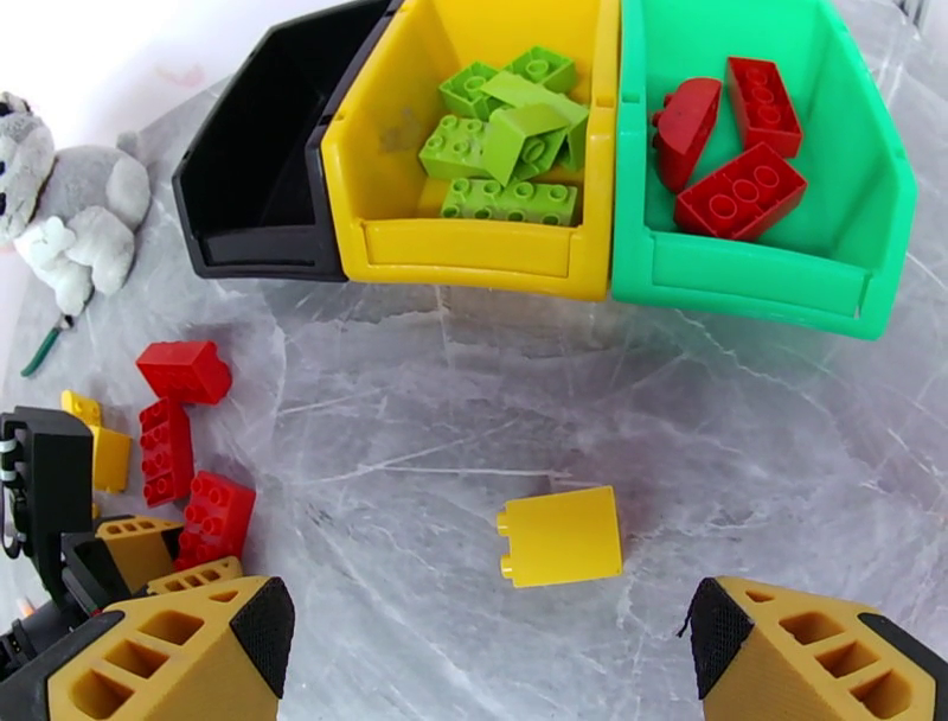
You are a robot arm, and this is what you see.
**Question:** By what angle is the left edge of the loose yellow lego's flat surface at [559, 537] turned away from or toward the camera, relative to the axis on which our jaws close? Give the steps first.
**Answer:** Normal (right, down, forward): x=-0.29, y=-0.32, z=-0.90
Line between the fingertips: x=1.00, y=-0.01, z=-0.03
Result: 15° away

